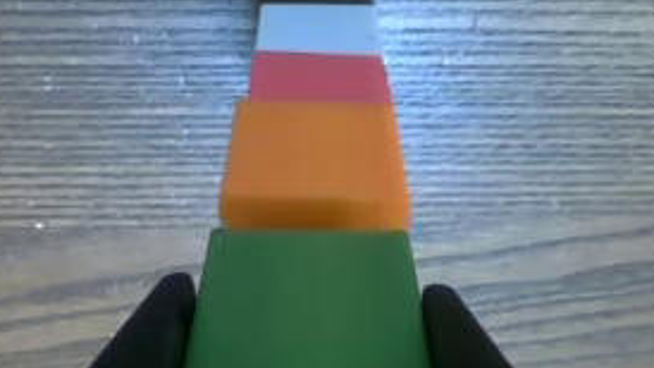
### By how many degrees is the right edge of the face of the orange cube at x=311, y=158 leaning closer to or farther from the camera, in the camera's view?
4 degrees farther

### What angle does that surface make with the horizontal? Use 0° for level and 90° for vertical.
84 degrees

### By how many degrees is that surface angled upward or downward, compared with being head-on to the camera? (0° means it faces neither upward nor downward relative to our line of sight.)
51 degrees up

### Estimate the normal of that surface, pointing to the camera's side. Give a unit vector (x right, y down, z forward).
[0.06, -0.76, -0.65]

